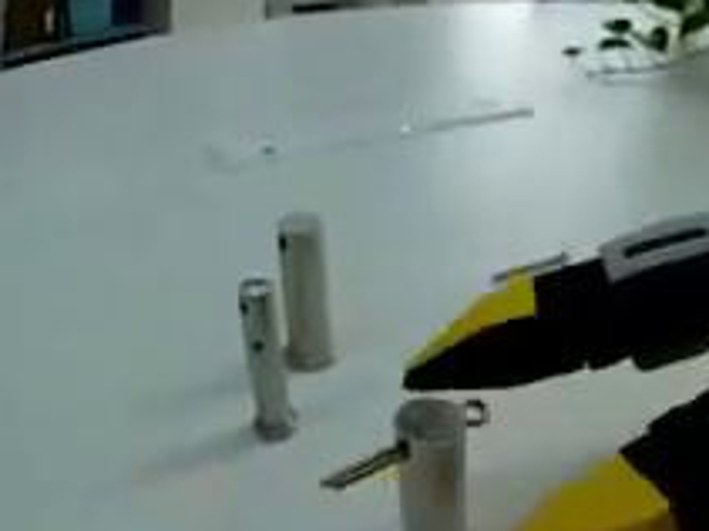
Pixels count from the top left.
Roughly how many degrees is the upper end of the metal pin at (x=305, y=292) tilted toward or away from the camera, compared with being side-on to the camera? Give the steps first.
Ends: upper (x=299, y=212); lower (x=312, y=371)
Axis, lower to upper (right, down, forward): x=-0.03, y=-0.88, z=-0.47
Result: toward the camera by 30 degrees

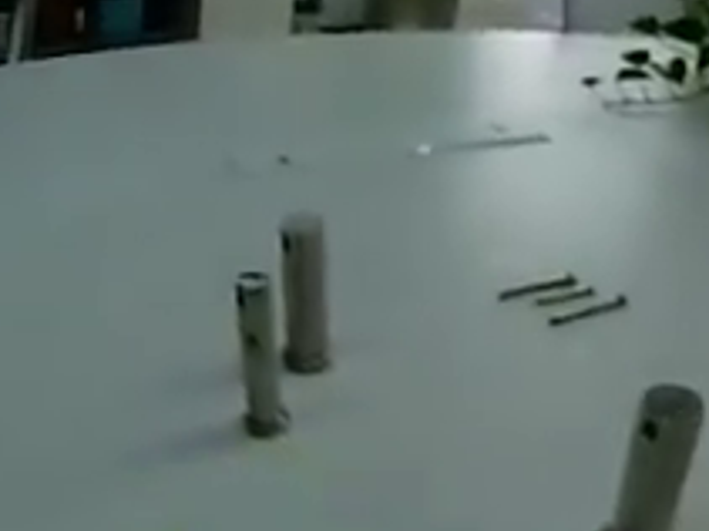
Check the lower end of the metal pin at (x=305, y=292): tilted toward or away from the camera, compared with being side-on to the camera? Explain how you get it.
Ends: lower (x=308, y=371); upper (x=303, y=213)
Axis, upper to lower (right, down, forward): x=-0.01, y=0.90, z=0.44
Result: away from the camera

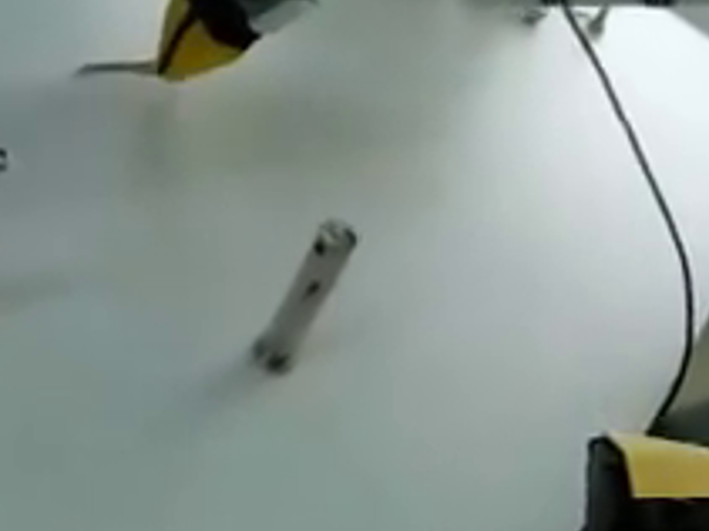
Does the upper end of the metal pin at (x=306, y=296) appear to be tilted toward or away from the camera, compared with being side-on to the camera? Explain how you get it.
Ends: upper (x=345, y=223); lower (x=265, y=367)
Axis, lower to upper (right, down, forward): x=0.41, y=-0.73, z=-0.55
Result: toward the camera

